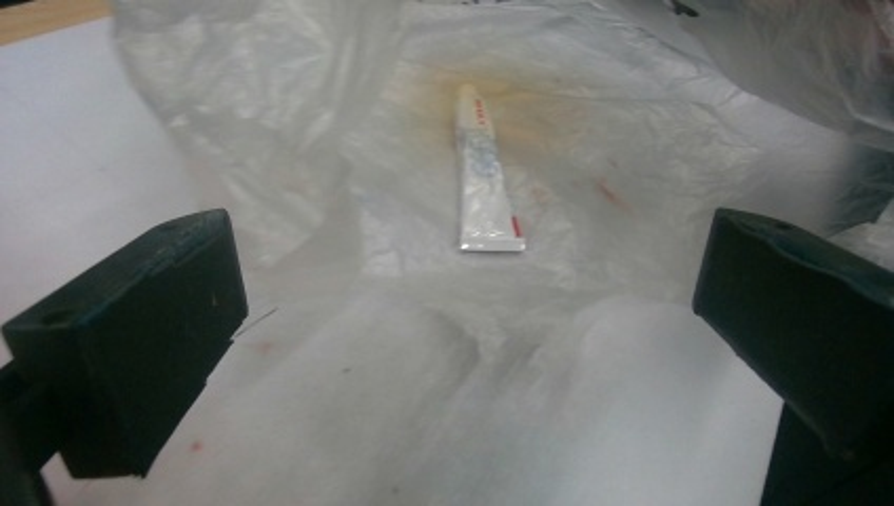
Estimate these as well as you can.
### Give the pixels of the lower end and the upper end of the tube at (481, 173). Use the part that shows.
(493, 256) and (468, 84)

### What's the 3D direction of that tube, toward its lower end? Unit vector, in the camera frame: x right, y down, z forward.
x=0.07, y=0.84, z=-0.54

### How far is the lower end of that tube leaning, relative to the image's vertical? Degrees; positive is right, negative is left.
8

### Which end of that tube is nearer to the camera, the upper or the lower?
The lower end.

